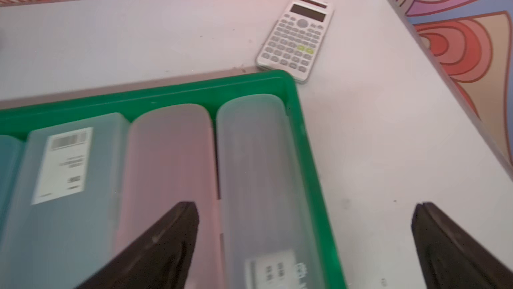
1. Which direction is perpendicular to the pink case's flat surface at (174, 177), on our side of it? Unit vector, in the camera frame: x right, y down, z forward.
(-0.11, -0.34, -0.93)
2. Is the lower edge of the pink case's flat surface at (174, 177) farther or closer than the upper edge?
closer
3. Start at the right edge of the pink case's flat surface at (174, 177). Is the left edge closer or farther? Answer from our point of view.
farther
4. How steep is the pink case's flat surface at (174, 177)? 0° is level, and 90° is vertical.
2 degrees
